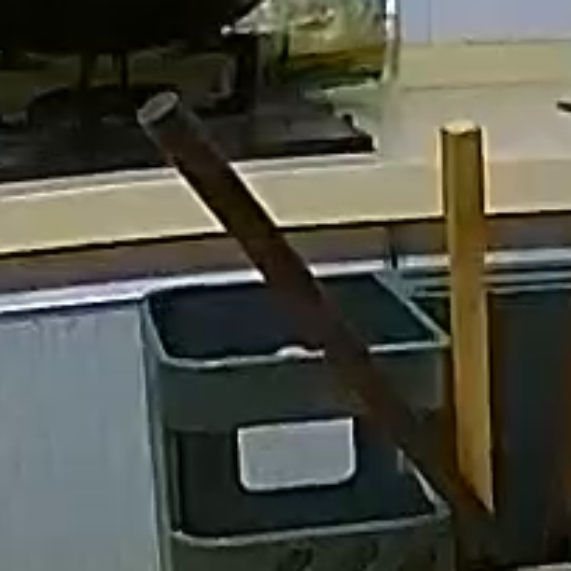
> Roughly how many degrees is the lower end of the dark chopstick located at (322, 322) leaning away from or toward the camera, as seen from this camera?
Away by 35°.
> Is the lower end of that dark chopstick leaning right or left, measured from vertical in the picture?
Right.
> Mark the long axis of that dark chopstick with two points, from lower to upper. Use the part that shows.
(493, 548) and (150, 99)
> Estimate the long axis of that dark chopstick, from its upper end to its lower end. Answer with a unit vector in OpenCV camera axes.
(0.51, 0.67, 0.54)
